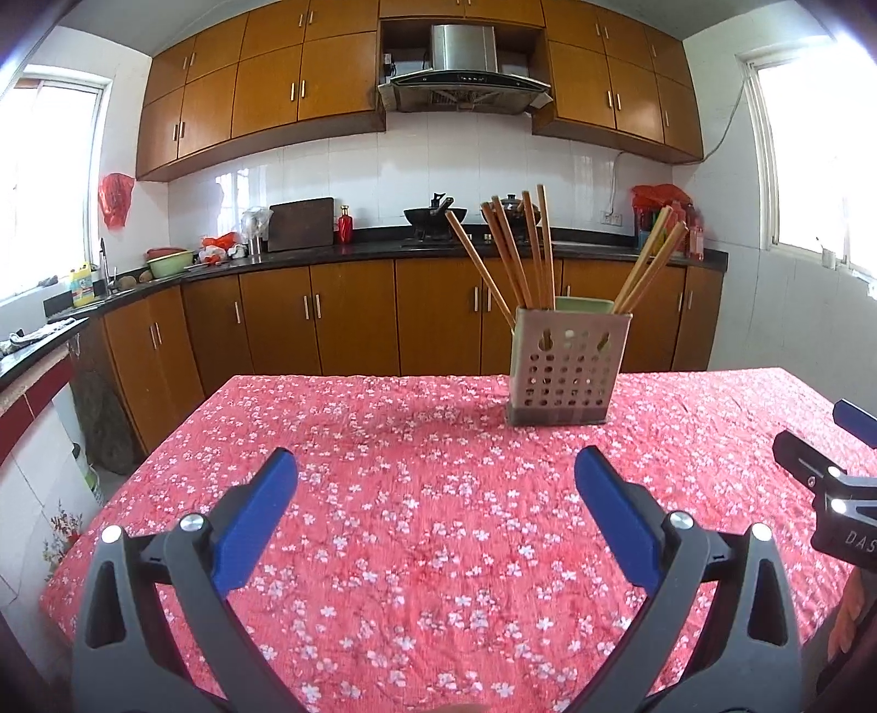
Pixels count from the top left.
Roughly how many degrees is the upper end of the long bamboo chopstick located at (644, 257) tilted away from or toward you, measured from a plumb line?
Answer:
4 degrees toward.
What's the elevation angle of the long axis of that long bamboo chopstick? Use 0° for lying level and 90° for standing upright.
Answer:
67 degrees.
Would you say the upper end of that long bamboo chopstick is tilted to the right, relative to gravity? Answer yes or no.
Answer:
Yes.
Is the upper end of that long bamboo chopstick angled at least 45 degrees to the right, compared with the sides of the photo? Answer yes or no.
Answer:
No.
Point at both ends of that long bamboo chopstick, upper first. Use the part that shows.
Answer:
(668, 206) and (616, 307)
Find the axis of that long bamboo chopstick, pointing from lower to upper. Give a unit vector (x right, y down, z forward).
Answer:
(0.27, -0.76, -0.59)
